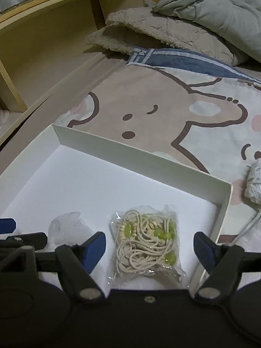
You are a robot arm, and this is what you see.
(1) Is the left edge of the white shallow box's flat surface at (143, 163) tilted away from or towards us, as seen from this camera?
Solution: away
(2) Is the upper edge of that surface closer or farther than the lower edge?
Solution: closer
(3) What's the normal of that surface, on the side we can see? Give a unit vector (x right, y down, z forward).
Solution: x=-0.53, y=0.65, z=-0.55
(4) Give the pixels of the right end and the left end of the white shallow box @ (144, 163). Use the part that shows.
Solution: (236, 199) and (51, 131)
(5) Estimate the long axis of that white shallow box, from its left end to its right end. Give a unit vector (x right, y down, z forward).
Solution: x=0.85, y=0.34, z=-0.41
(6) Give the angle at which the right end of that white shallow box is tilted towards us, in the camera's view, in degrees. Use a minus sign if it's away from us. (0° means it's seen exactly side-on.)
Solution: 28
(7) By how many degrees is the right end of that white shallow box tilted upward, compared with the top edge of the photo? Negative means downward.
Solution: -20
